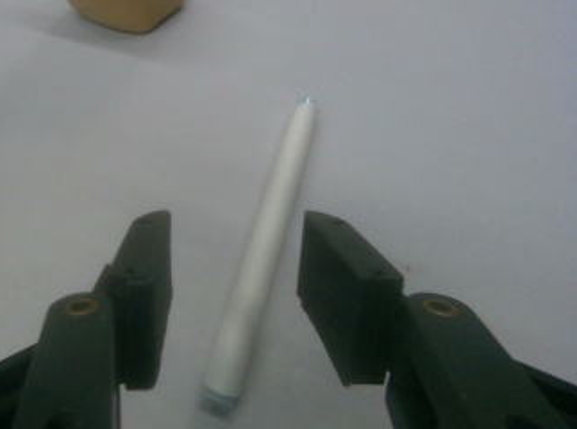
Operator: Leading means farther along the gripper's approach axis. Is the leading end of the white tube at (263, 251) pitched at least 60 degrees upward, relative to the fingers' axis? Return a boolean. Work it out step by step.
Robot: Ends: upper (309, 99); lower (214, 409)
Axis, lower to upper (right, down, forward): (0.22, -0.79, 0.58)
Fingers: (-0.21, -0.31, 0.93)
Result: false
